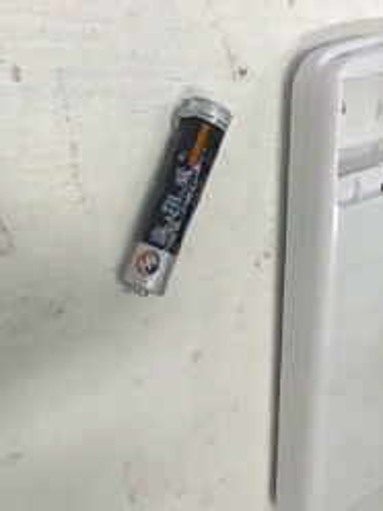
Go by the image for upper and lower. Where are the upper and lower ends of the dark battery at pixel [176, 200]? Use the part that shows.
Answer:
[213, 101] and [140, 294]
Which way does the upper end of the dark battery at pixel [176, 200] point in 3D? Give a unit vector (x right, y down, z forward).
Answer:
(0.37, -0.93, 0.02)
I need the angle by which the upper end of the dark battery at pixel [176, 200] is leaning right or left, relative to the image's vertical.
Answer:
21 deg right
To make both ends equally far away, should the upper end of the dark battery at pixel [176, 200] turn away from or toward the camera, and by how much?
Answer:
turn it 4 deg toward the camera
